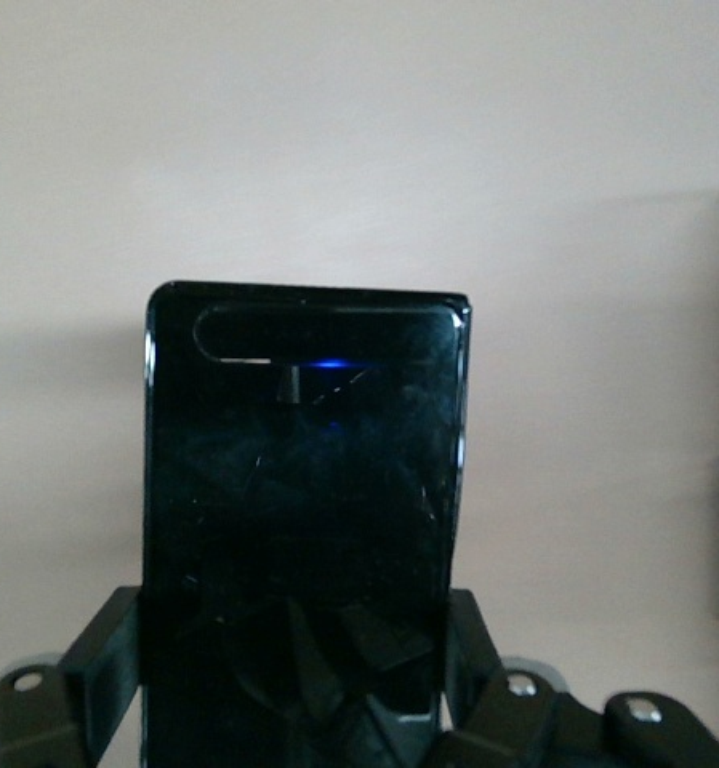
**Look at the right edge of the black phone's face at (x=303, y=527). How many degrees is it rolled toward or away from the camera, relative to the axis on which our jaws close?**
Away from the camera by 1°

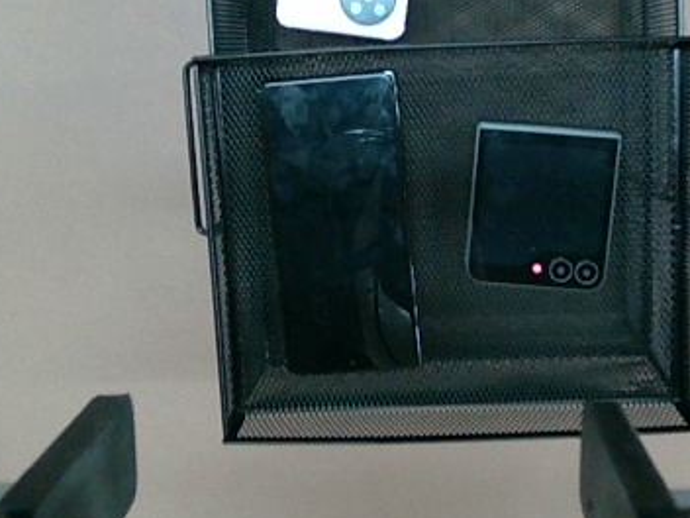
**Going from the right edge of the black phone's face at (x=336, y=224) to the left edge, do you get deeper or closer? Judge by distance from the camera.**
Deeper

